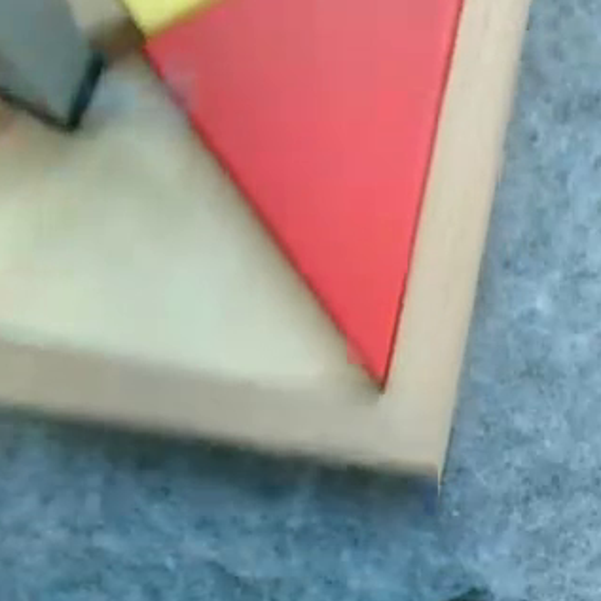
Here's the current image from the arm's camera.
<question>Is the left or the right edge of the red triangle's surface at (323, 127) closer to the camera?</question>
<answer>right</answer>
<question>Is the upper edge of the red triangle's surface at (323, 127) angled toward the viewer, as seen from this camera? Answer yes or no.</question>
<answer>no</answer>
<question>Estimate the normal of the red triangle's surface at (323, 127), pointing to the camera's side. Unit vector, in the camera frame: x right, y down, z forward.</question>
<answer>[-0.24, -0.27, -0.93]</answer>
